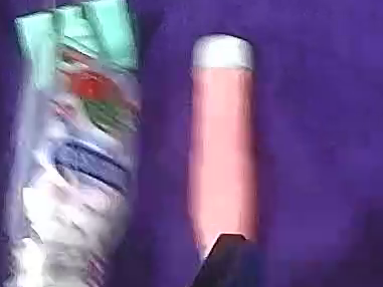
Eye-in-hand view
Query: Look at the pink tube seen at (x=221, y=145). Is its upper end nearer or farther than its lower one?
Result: farther
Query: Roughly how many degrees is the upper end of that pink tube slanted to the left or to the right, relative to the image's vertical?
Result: left by 2°
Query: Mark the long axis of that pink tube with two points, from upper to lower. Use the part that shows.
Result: (x=220, y=35) and (x=227, y=255)
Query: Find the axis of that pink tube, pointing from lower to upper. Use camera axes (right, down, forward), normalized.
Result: x=0.01, y=-0.88, z=0.48
